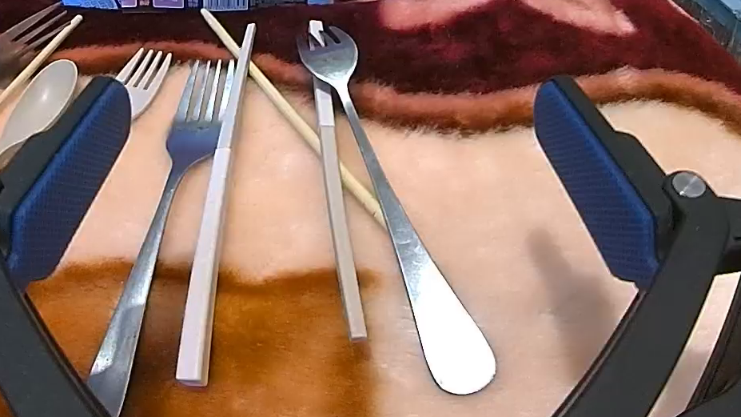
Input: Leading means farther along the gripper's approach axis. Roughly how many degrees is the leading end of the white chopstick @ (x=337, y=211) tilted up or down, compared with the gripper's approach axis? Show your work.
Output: Ends: upper (x=318, y=78); lower (x=357, y=341)
Axis, lower to upper (right, down, forward): (-0.16, -0.73, 0.67)
Fingers: (-0.07, -0.72, 0.69)
Result: 1° up.
